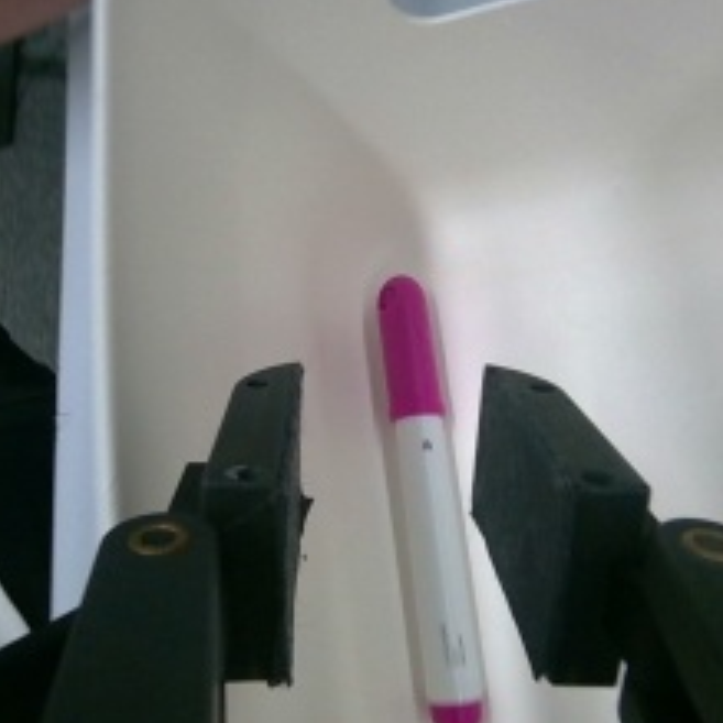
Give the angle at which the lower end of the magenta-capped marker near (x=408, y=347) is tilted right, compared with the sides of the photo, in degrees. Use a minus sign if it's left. 8
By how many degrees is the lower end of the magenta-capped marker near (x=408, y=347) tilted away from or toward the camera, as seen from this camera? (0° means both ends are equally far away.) Toward by 16°.
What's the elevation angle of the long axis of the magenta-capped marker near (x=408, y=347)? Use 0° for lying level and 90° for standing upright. 1°.
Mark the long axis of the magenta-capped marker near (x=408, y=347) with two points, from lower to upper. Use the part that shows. (x=417, y=417) and (x=398, y=277)
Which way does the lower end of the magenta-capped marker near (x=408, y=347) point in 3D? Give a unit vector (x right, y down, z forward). [0.11, 0.96, -0.26]
